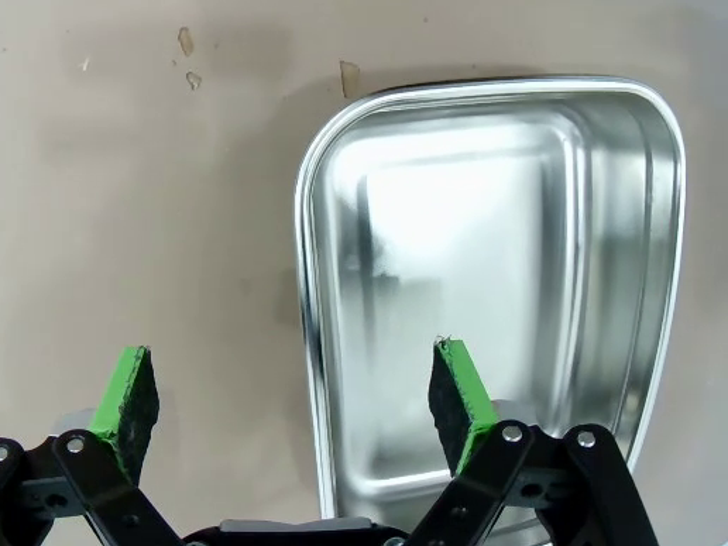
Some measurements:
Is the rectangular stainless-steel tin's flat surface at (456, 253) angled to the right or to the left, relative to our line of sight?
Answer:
Right
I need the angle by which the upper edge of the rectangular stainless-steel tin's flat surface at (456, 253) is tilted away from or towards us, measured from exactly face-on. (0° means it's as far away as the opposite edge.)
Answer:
Towards by 18 degrees
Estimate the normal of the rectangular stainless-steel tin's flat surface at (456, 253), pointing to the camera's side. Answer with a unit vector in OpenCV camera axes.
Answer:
x=0.15, y=0.33, z=-0.93
